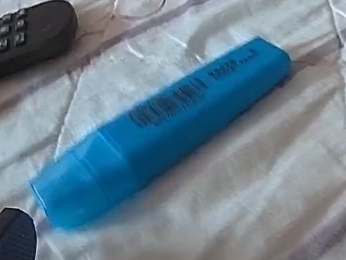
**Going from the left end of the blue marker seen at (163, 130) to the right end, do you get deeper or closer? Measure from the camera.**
Deeper

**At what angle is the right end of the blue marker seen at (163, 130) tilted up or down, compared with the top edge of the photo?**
35° up

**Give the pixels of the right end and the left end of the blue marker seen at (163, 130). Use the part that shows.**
(282, 46) and (45, 214)

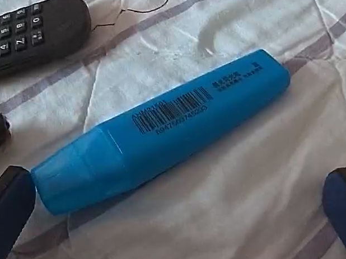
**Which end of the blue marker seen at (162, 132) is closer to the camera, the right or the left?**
The left end

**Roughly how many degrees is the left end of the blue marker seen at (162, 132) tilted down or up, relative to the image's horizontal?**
29° down

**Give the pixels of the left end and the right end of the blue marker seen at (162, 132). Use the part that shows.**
(40, 197) and (283, 63)

